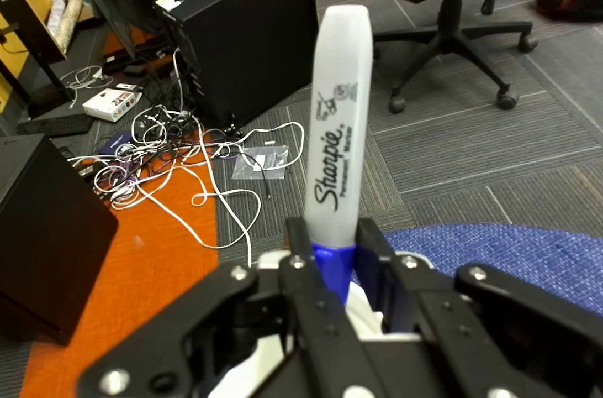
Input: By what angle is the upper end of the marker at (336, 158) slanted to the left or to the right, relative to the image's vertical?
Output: 2 deg to the right.
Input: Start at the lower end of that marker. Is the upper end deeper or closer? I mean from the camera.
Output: Closer.
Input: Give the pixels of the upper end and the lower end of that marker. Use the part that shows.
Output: (342, 5) and (331, 300)
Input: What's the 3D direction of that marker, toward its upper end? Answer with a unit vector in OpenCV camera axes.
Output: [0.01, -0.95, -0.31]
